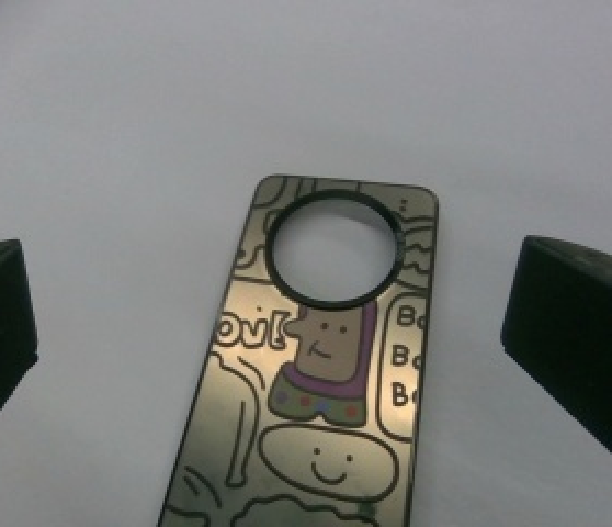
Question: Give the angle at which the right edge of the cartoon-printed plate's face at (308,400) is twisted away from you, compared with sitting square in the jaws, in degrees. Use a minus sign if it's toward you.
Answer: -12

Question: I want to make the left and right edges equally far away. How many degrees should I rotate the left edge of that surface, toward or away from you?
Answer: turn it 4 deg toward me

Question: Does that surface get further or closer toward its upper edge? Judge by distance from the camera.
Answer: further

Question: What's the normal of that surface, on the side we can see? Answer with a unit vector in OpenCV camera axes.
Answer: [-0.07, -0.47, -0.88]

